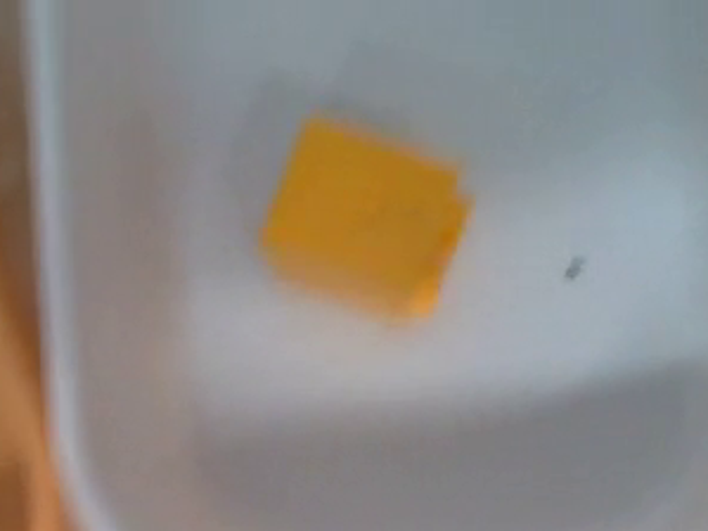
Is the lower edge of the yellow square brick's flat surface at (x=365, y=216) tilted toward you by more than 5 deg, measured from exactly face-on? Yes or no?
yes

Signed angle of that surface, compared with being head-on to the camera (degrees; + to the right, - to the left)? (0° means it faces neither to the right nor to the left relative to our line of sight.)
0

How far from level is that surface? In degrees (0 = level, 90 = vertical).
1 deg

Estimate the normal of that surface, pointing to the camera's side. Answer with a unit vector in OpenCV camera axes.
(-0.01, -0.25, -0.97)

